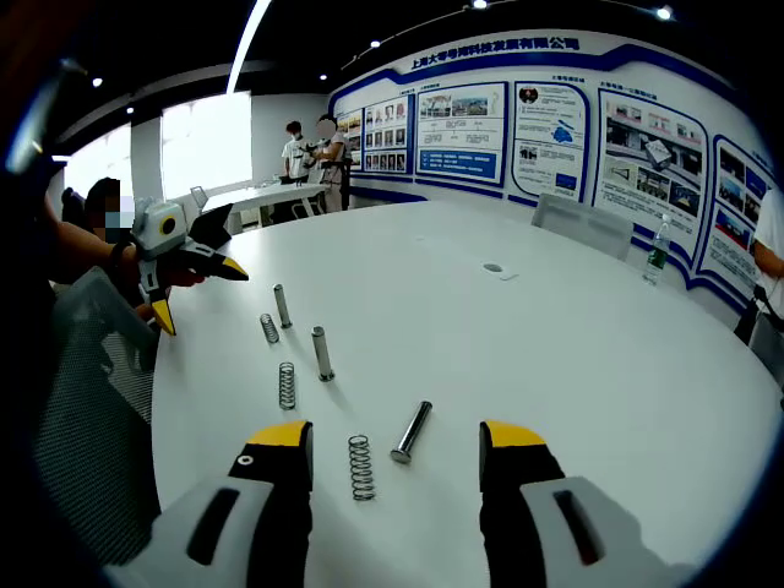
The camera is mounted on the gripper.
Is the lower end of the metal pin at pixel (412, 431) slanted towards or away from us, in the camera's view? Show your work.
Ends: lower (397, 461); upper (427, 401)
Axis, upper to lower (right, down, forward): [-0.41, 0.35, -0.84]
Result: Towards.

